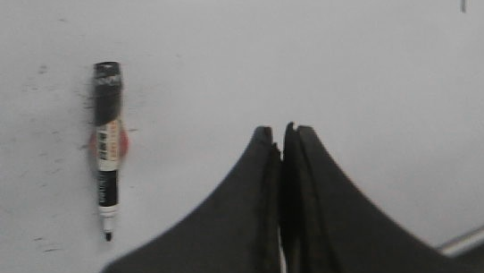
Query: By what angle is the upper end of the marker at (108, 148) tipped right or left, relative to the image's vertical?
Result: Left by 1°
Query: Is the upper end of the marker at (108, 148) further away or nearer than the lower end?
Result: Nearer
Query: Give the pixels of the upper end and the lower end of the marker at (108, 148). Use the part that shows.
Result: (107, 62) and (109, 241)
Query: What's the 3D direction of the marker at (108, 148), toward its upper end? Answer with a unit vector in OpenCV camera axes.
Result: x=0.02, y=-0.95, z=-0.32
